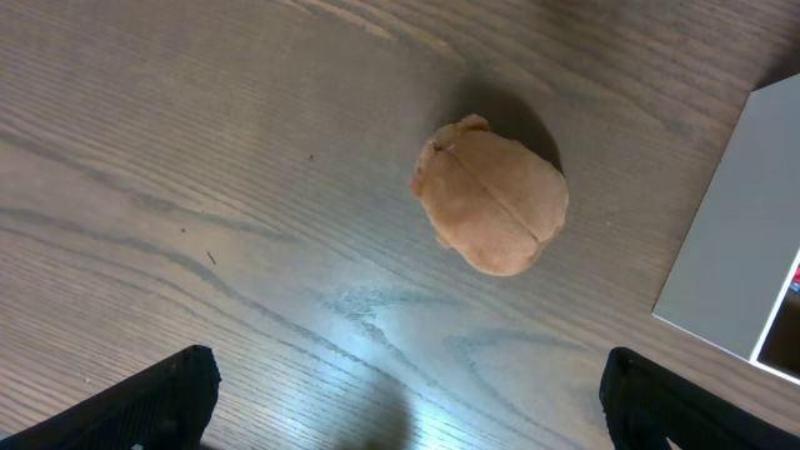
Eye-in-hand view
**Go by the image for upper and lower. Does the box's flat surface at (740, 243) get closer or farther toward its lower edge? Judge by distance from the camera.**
Closer

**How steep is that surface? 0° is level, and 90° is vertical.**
87 degrees

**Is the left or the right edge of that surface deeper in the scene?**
The left edge

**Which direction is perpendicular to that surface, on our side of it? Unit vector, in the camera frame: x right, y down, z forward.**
(-0.92, -0.36, 0.14)

